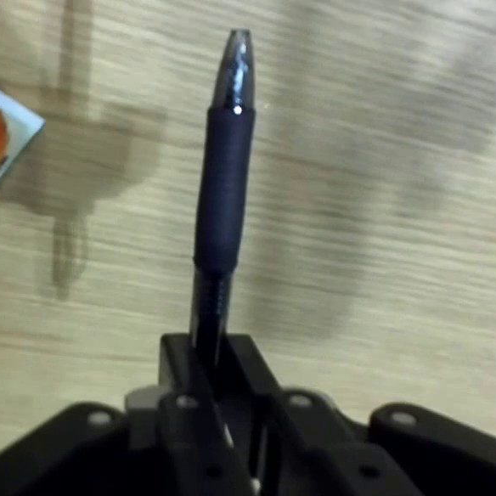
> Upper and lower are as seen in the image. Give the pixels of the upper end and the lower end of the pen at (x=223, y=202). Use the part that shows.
(x=240, y=30) and (x=207, y=360)
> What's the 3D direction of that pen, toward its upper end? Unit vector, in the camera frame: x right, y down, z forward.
x=0.10, y=-0.95, z=-0.29
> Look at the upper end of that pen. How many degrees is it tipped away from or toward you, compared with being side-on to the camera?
14 degrees toward me
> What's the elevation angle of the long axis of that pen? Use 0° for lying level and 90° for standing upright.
16 degrees
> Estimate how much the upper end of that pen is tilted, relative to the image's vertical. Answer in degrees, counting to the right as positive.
6
